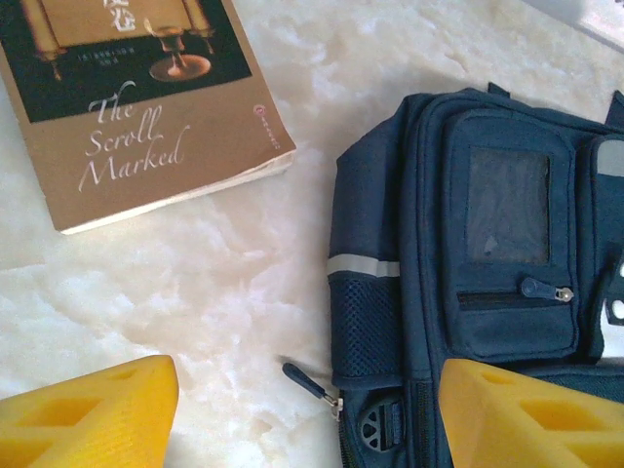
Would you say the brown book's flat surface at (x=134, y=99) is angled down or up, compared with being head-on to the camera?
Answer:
up
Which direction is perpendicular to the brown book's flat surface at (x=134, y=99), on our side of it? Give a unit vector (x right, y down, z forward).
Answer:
(0.29, -0.20, -0.93)
